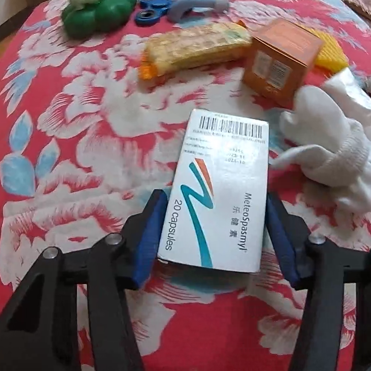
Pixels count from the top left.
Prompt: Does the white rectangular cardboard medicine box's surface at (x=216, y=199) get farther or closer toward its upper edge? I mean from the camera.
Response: farther

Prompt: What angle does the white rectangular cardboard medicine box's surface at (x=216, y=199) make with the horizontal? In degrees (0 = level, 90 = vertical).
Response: 3 deg

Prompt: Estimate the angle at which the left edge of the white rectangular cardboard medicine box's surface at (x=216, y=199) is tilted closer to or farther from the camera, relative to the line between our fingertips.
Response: 2 deg closer to the camera

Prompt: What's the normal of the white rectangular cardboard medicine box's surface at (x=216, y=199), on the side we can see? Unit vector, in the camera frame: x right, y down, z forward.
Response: x=-0.07, y=-0.35, z=-0.93

